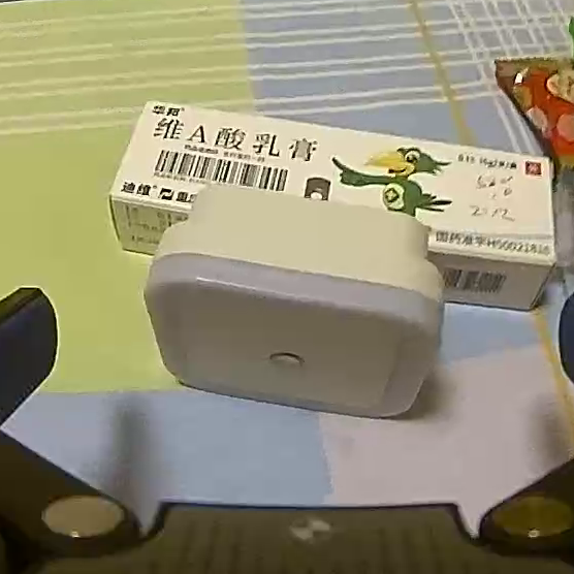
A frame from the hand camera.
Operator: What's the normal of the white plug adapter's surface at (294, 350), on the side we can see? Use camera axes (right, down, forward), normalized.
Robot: (-0.16, 0.85, -0.50)
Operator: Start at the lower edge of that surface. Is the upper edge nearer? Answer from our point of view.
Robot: Yes.
